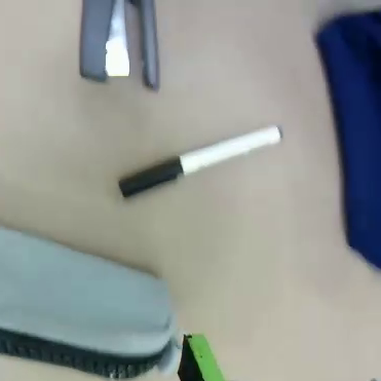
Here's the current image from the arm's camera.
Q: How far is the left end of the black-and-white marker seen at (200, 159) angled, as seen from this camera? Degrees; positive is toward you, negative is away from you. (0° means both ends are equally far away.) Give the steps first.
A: Ends: left (119, 188); right (280, 131)
Axis, right to left (right, down, forward): x=-0.93, y=0.34, z=-0.16
Result: 13
